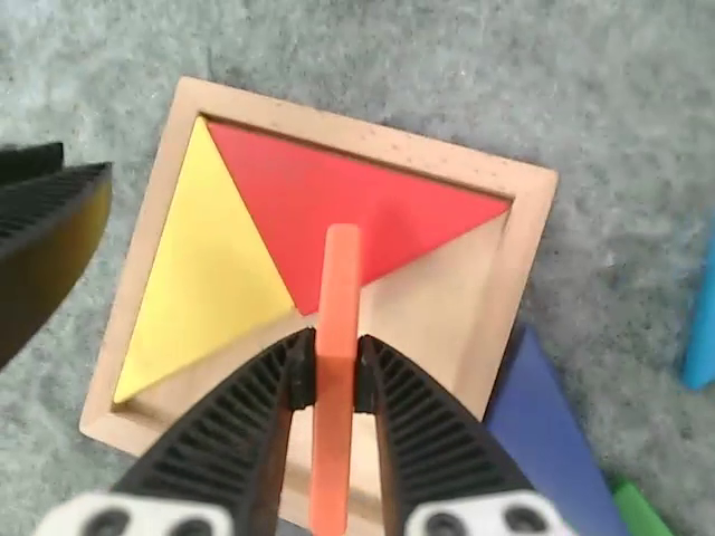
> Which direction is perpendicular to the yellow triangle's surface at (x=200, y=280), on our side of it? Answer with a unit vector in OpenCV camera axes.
(-0.21, -0.03, -0.98)
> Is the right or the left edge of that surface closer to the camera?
Right
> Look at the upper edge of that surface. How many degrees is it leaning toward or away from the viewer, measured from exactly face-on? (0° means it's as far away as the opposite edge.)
0°
